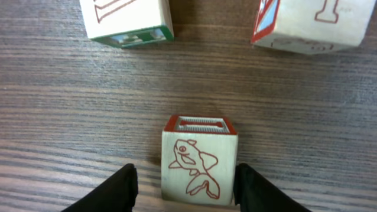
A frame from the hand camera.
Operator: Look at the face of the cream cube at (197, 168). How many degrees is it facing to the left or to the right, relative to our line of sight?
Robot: 1° left.
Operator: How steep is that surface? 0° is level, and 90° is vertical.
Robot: 3°.
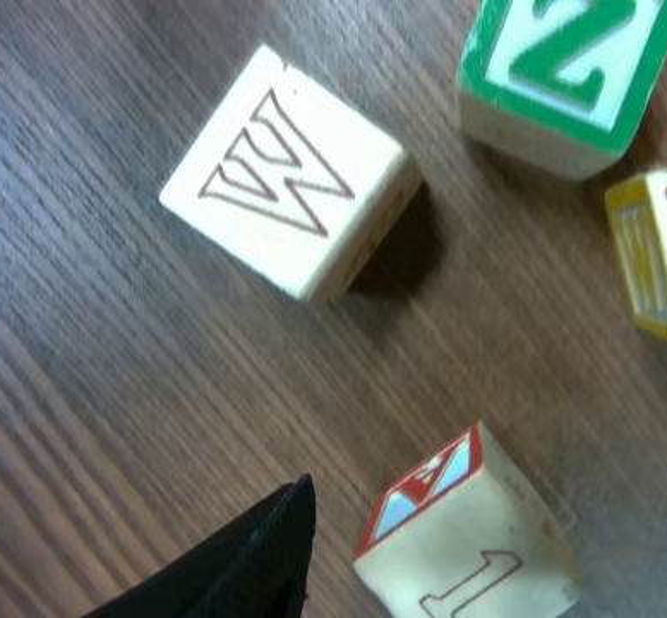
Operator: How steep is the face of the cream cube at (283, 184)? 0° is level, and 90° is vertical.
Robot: 1°.
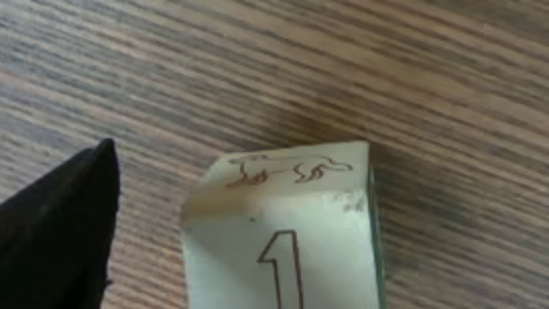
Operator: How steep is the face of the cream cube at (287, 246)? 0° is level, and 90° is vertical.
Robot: 4°.
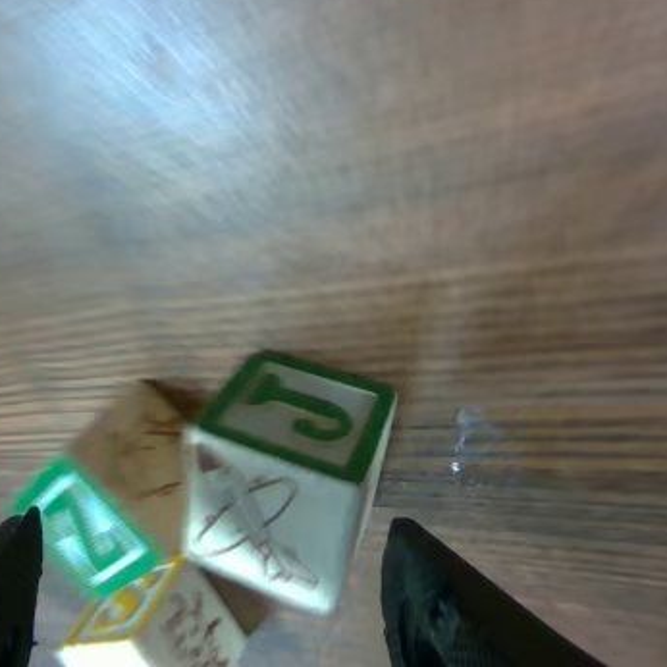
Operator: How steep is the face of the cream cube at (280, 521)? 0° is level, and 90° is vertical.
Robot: 4°.
